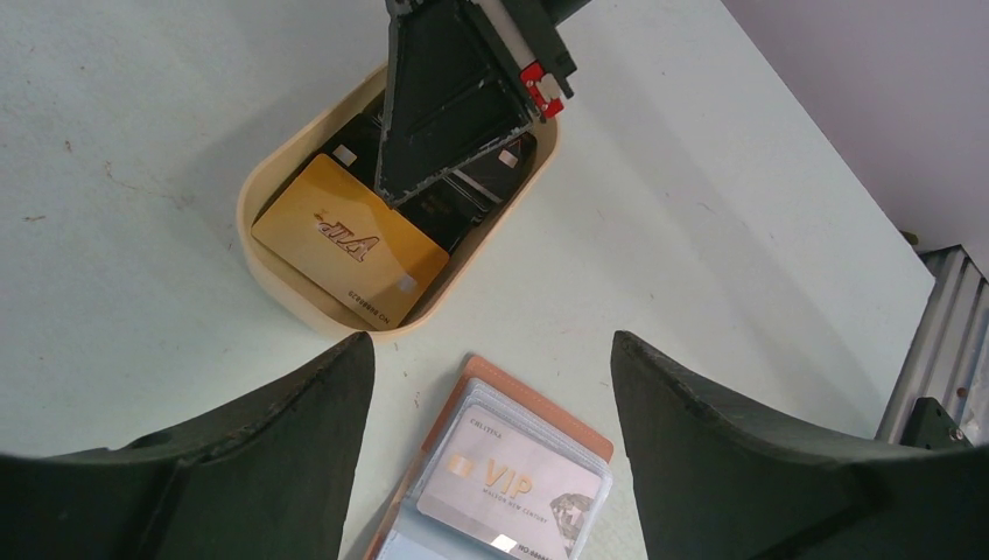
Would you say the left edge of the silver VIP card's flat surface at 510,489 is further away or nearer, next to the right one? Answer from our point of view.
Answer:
nearer
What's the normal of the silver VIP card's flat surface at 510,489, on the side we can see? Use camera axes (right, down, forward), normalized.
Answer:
x=0.31, y=-0.13, z=-0.94
